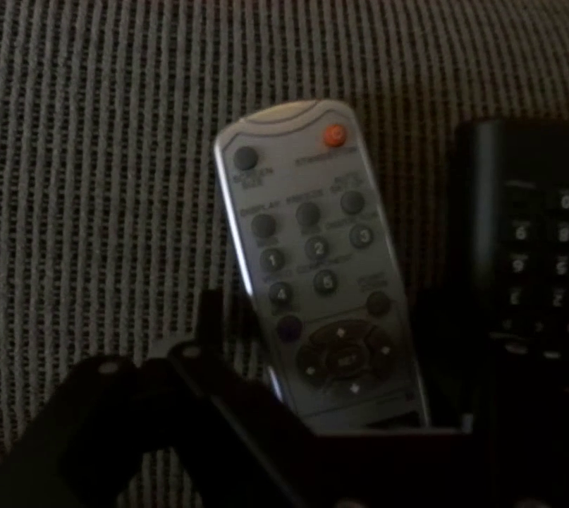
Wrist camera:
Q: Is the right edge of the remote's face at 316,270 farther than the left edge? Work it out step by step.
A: Normal (right, down, forward): [0.17, 0.01, -0.99]
Result: yes
